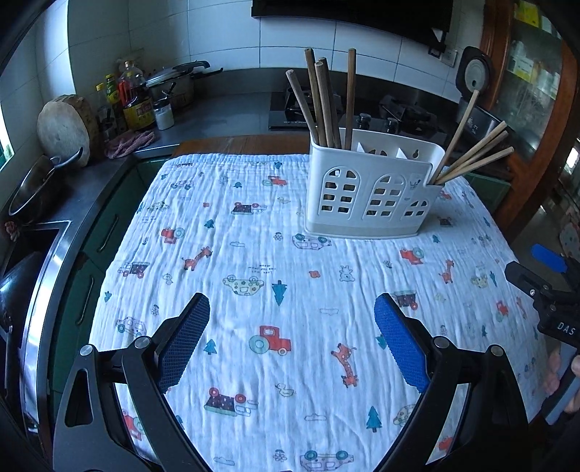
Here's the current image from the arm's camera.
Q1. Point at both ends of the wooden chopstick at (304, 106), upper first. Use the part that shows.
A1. (289, 69) and (318, 144)

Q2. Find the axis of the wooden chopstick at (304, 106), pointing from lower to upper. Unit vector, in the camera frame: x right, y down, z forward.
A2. x=-0.32, y=-0.33, z=-0.88

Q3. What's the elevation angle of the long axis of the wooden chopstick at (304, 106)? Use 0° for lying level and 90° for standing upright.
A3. 62 degrees

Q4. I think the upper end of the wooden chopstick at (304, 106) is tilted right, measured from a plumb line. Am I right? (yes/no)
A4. no

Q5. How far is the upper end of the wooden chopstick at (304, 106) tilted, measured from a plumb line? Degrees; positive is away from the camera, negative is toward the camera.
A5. -21

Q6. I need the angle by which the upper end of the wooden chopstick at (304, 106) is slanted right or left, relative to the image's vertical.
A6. left by 21 degrees

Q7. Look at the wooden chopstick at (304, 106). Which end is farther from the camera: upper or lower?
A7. lower

